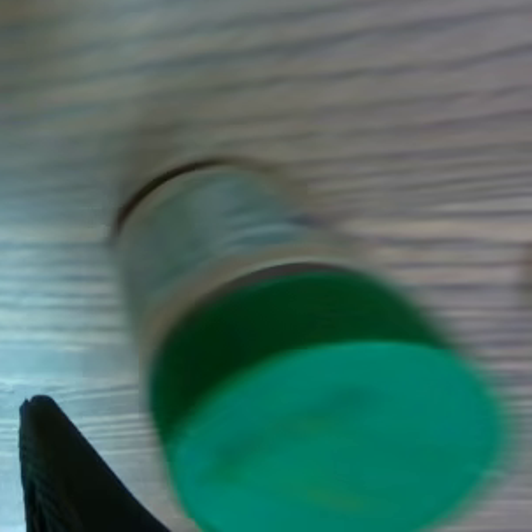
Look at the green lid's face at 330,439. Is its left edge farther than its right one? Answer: no
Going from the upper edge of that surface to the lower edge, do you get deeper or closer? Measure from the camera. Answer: deeper
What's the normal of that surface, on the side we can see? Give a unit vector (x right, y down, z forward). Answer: x=0.34, y=0.37, z=-0.87
